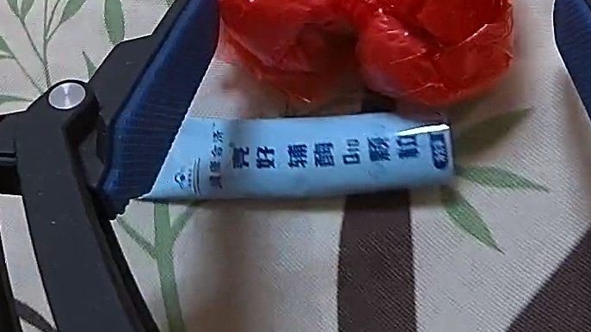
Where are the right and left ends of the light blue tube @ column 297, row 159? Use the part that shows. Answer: column 452, row 144 and column 142, row 157
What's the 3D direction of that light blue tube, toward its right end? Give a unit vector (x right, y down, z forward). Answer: (0.95, -0.06, -0.32)
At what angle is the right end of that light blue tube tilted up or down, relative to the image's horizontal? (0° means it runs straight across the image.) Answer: up by 2°
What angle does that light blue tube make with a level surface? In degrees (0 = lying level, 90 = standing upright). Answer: 7°
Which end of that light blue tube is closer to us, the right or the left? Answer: right
